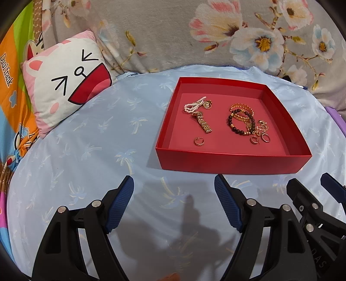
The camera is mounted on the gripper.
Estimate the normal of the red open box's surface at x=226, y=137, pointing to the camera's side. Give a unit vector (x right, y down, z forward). (-0.09, -0.66, -0.74)
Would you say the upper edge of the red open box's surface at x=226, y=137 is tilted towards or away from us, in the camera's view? away from us
